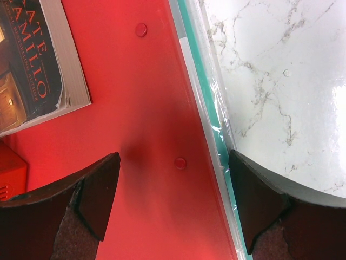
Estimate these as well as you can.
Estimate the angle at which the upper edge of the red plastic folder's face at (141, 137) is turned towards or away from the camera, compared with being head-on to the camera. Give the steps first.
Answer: Normal (right, down, forward): (-0.34, 0.17, -0.93)
Result: Towards by 13°
